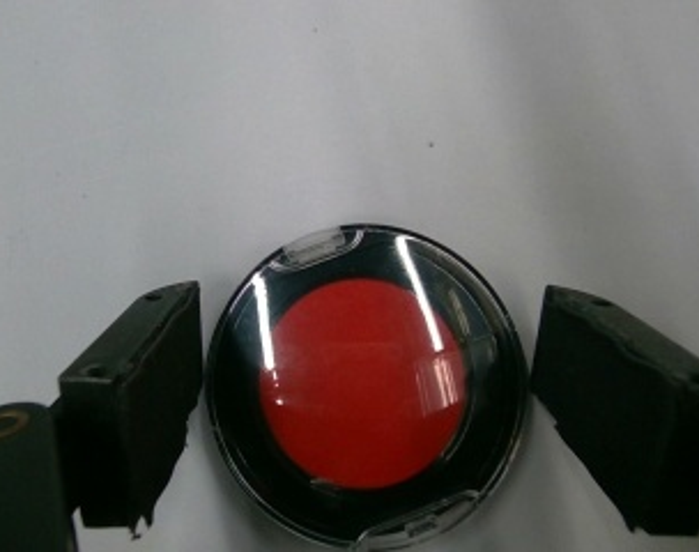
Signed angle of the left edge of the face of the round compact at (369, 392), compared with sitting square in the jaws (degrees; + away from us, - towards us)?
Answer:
1
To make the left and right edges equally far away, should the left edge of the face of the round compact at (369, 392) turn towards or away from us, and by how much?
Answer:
Turn it away from us by 5 degrees
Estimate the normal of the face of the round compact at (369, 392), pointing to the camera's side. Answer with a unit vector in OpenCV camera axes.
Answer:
[0.05, -0.20, -0.98]
